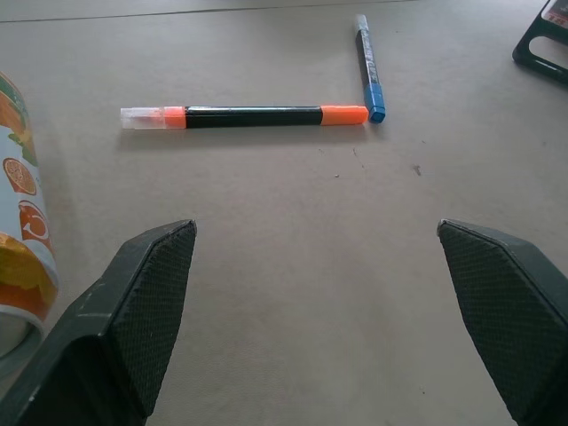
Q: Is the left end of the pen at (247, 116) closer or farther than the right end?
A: Closer.
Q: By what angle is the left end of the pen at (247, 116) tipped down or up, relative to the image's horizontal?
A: 1° down.
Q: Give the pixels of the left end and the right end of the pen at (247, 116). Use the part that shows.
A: (121, 119) and (367, 115)
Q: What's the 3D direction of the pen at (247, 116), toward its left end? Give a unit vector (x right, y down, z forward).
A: (-0.96, 0.08, -0.26)
